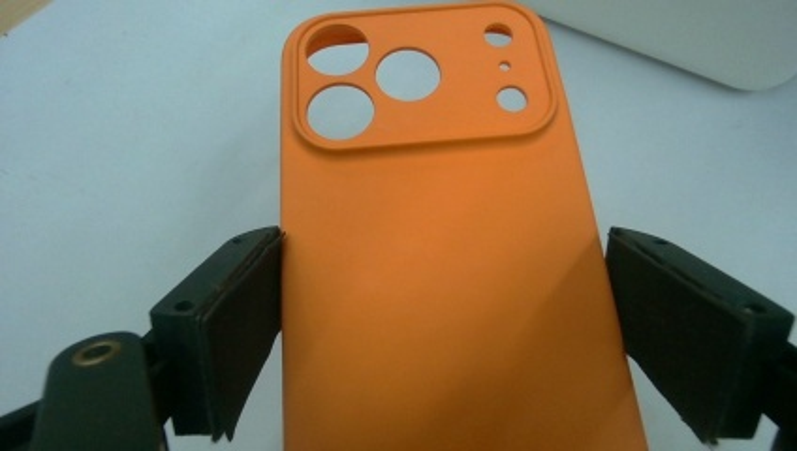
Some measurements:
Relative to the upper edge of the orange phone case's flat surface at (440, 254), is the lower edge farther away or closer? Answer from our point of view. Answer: Closer
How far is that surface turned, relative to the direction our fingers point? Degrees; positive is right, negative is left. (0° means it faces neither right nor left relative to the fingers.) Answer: -1
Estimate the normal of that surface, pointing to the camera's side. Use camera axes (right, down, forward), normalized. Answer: (-0.02, -0.27, -0.96)
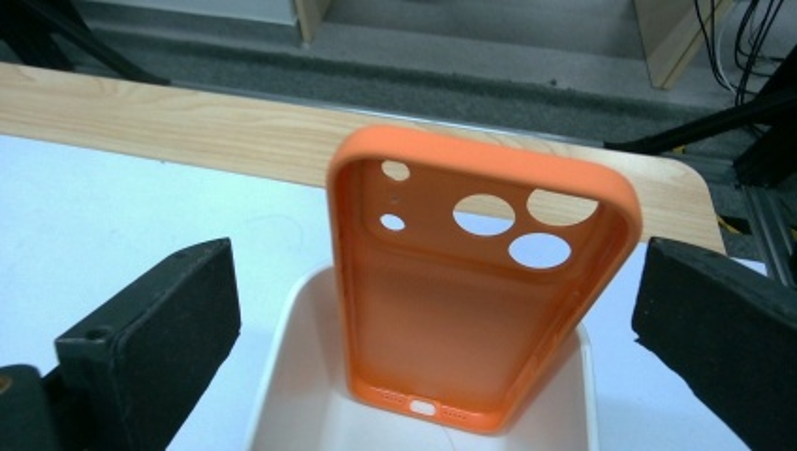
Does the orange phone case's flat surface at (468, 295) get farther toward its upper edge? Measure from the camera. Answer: No
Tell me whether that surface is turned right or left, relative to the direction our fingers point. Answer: Left
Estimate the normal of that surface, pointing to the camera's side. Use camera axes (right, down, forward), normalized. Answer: (-0.23, 0.67, -0.71)
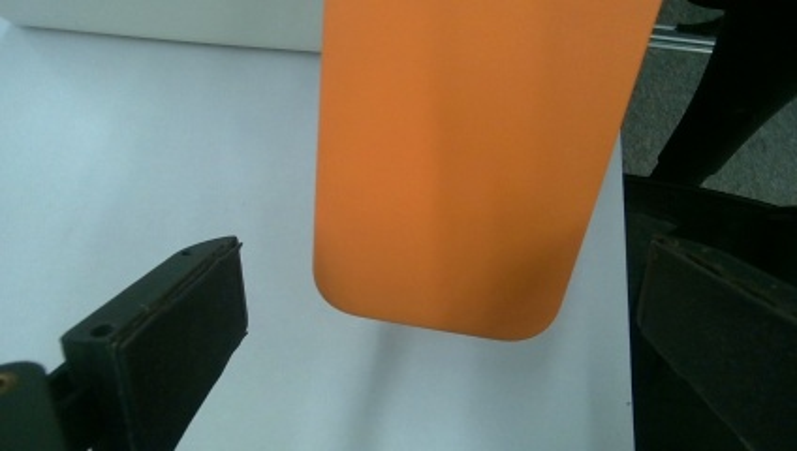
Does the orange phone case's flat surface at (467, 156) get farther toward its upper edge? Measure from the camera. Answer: No
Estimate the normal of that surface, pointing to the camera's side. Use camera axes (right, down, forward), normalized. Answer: (-0.09, 0.37, -0.93)
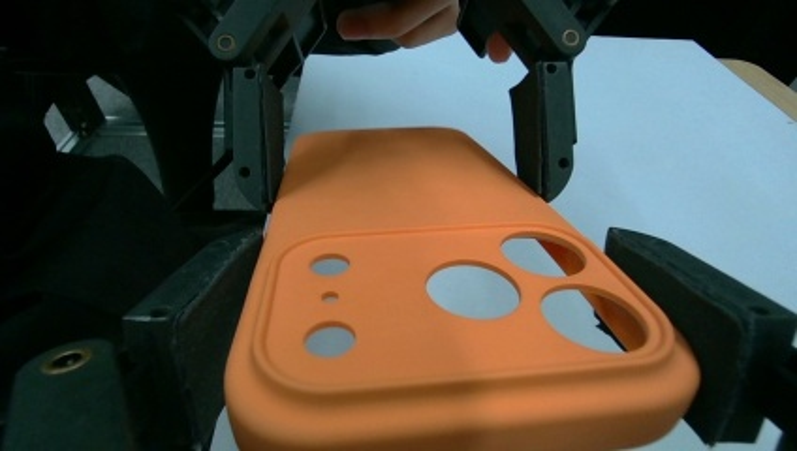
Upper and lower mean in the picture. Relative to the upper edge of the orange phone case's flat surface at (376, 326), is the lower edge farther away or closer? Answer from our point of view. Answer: Closer
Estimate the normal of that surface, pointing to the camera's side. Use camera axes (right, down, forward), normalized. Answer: (0.02, -0.85, -0.52)
